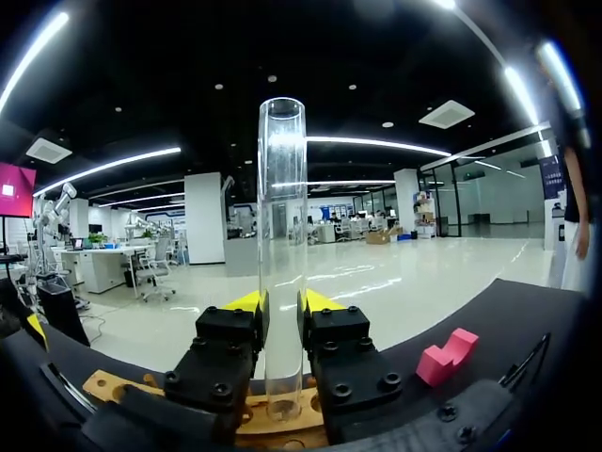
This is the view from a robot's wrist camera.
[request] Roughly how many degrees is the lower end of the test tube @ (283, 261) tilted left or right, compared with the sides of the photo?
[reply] 0°
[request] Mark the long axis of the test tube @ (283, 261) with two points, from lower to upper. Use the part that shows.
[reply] (285, 421) and (283, 98)
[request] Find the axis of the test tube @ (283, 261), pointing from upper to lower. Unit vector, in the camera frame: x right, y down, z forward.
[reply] x=0.01, y=1.00, z=-0.03
